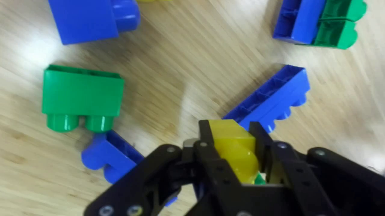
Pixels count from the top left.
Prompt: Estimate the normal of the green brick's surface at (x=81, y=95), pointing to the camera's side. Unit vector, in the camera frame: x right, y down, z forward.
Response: (0.43, 0.33, -0.84)

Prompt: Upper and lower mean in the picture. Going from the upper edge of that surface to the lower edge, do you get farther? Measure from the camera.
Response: yes

